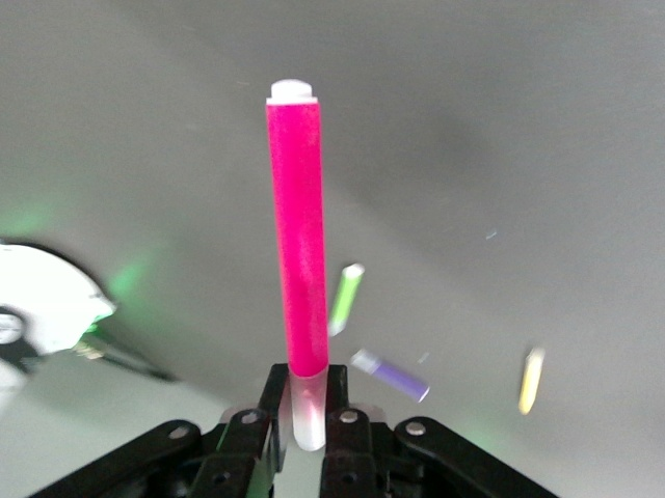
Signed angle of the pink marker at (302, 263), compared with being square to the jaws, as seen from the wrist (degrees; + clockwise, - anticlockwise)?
0
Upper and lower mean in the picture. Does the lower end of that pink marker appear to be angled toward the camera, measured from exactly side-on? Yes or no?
No
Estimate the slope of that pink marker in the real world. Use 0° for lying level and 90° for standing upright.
25 degrees
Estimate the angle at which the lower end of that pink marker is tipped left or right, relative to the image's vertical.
Right by 3 degrees
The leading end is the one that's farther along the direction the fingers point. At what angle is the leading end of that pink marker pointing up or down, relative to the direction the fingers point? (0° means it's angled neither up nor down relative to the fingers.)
Down by 73 degrees
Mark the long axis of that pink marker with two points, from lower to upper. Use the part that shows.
(312, 450) and (293, 80)
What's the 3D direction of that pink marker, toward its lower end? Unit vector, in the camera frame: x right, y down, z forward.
x=0.02, y=0.93, z=0.36
